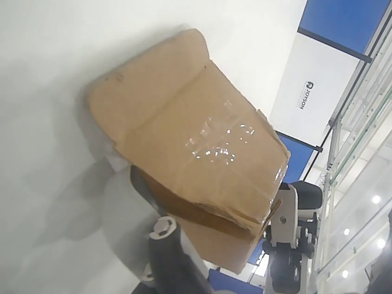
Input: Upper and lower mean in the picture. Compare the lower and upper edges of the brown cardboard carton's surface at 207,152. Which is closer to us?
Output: Lower.
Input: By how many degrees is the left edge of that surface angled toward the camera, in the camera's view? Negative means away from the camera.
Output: 27
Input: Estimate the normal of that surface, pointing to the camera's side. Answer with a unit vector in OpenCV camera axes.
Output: x=0.39, y=-0.31, z=-0.87
